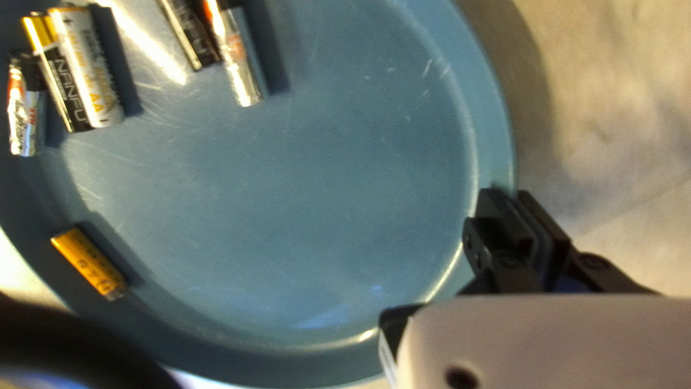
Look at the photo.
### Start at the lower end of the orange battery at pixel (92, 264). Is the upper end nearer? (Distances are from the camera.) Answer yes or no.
yes

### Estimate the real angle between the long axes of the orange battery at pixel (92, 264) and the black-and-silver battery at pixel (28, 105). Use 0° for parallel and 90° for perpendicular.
46°

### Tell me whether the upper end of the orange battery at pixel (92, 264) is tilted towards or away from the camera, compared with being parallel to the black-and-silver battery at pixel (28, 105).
away from the camera

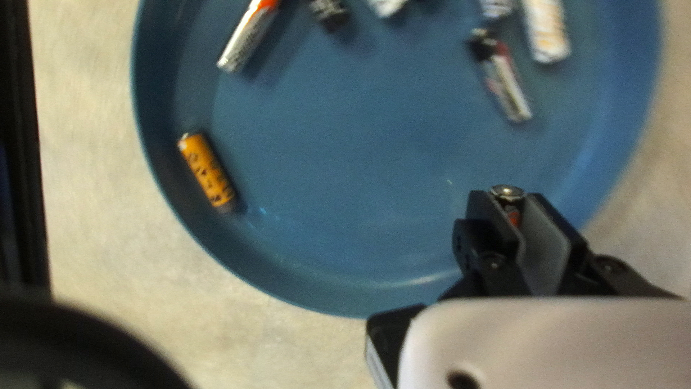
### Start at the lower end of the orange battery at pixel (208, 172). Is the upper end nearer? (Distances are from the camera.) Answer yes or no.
yes

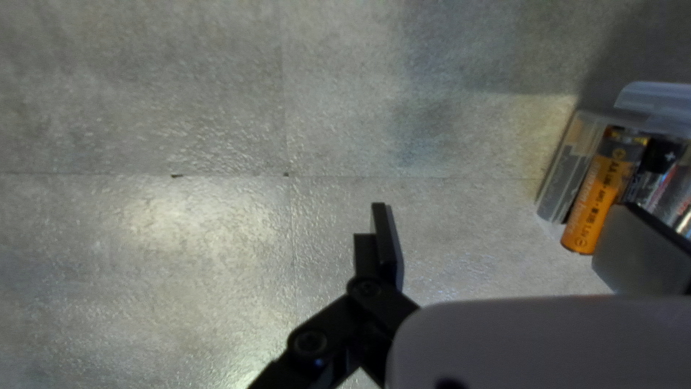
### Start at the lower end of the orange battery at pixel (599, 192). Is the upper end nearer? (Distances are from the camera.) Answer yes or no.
yes

